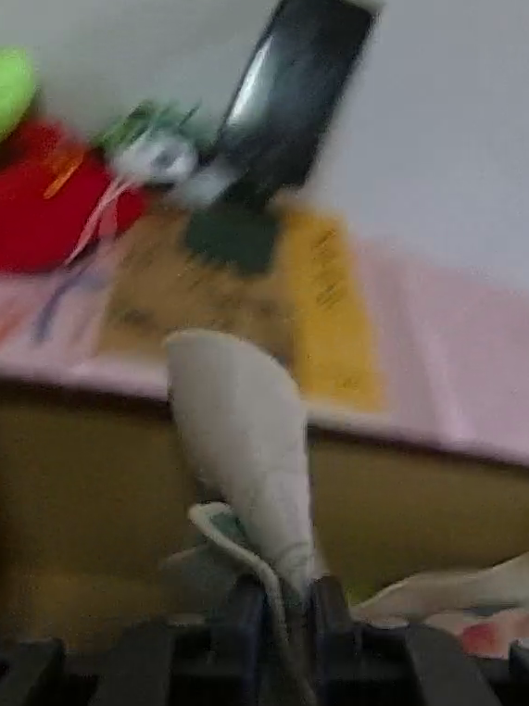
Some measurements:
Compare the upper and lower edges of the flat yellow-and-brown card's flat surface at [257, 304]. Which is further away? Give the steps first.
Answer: Normal (right, down, forward): [0.33, -0.73, -0.60]
Result: The upper edge.
